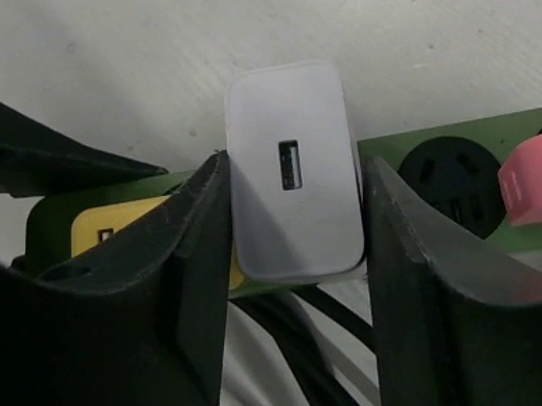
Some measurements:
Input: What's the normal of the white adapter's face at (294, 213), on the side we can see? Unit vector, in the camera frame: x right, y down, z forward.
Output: x=-0.13, y=-0.08, z=-0.99
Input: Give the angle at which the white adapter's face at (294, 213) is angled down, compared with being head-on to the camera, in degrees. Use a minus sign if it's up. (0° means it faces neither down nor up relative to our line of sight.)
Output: -3
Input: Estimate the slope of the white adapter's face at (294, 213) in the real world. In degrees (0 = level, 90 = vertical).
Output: 18°
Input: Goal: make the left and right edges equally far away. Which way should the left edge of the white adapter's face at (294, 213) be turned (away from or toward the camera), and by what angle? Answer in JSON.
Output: {"turn": "toward", "degrees": 5}
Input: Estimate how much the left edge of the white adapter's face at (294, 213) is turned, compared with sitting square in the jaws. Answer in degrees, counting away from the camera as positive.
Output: 4
